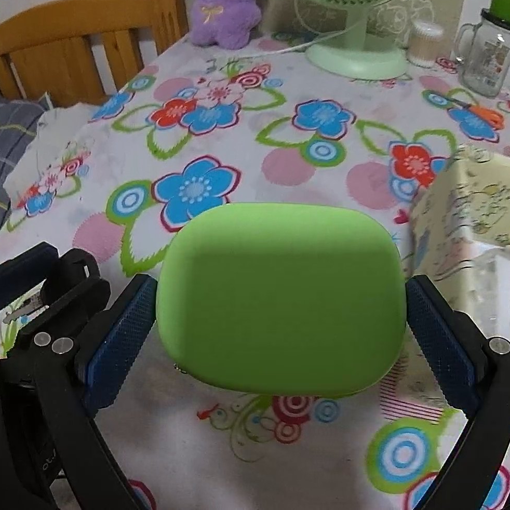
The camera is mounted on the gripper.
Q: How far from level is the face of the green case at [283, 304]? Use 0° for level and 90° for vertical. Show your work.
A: Normal (right, down, forward): x=-0.05, y=-0.35, z=-0.94
Up: x=-0.06, y=-0.51, z=-0.86
Result: 11 deg
